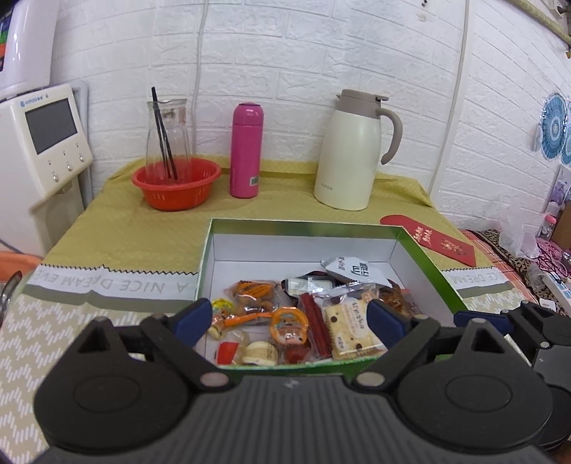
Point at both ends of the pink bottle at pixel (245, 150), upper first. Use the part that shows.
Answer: (248, 101) and (243, 199)
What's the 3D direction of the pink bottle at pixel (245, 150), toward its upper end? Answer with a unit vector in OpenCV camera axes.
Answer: (0.08, -0.87, -0.48)
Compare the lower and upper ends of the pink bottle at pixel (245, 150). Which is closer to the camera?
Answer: Upper.
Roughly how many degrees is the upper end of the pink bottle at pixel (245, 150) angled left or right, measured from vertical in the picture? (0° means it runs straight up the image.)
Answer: 3° right.
